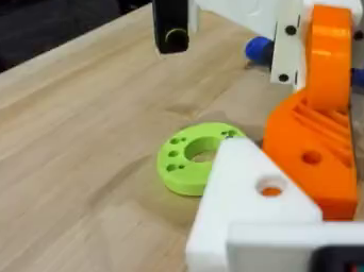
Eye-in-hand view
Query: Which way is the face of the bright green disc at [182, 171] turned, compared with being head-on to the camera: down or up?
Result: up
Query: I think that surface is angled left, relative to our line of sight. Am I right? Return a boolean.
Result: true
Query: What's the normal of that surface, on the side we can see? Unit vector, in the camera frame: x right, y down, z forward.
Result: [-0.21, -0.76, -0.62]
